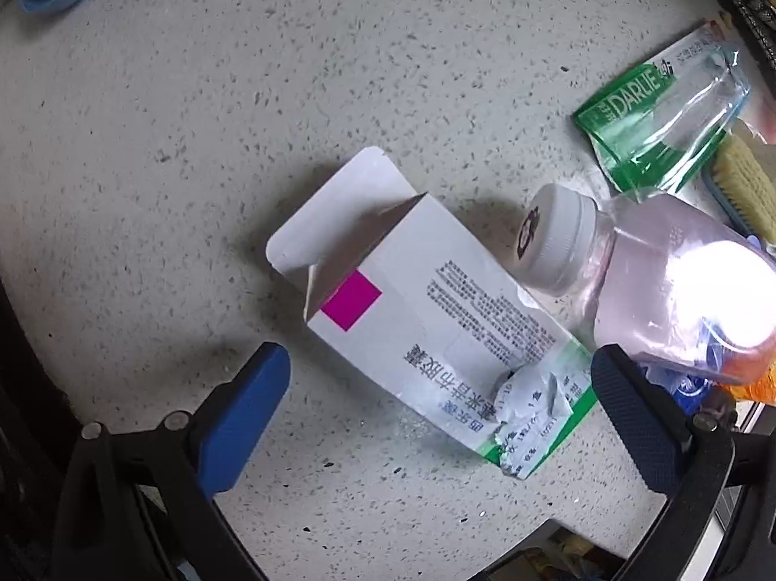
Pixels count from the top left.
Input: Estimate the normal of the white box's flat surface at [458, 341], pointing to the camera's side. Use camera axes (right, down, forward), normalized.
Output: x=0.08, y=0.11, z=-0.99
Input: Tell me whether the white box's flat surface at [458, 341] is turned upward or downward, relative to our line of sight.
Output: down
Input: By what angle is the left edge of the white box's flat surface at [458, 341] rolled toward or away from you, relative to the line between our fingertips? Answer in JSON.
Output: {"direction": "toward", "degrees": 12}
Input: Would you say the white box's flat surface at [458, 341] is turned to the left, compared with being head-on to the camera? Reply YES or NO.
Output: NO
